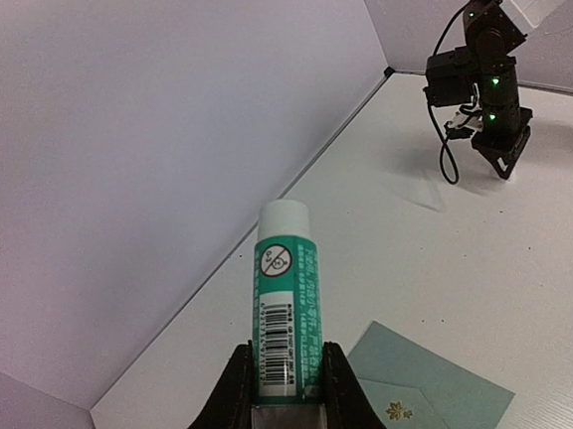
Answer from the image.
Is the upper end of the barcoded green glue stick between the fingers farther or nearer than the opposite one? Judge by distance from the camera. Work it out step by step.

Ends: upper (x=284, y=199); lower (x=289, y=404)
Axis, lower to upper (right, down, forward): (-0.02, -0.85, 0.52)
Result: Farther.

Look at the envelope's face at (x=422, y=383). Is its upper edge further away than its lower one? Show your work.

Normal (right, down, forward): (-0.45, -0.61, -0.66)
Result: Yes.

